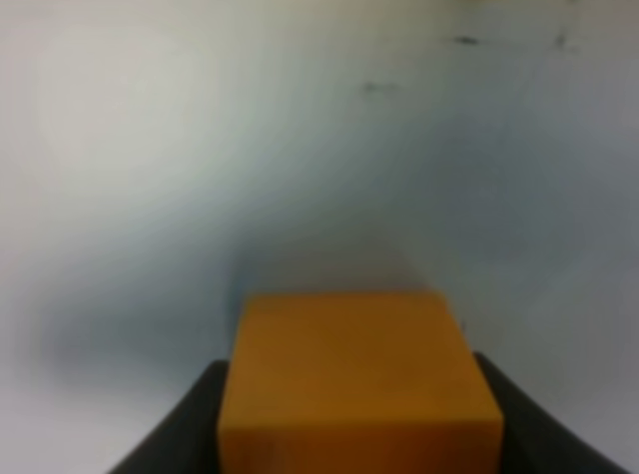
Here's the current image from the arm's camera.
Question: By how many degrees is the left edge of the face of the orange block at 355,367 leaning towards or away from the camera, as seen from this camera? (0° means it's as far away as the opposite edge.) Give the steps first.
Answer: Normal (right, down, forward): [0.02, -0.92, -0.40]
Result: 5 deg towards

